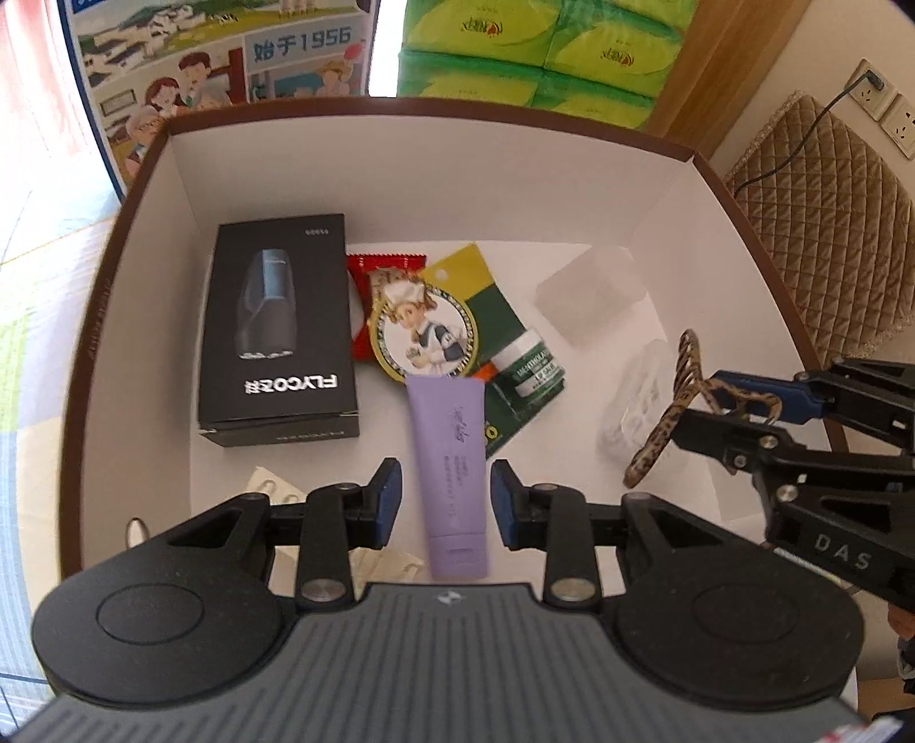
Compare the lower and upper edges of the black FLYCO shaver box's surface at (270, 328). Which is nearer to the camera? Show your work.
Normal (right, down, forward): (0.23, -0.41, -0.88)
Result: Lower

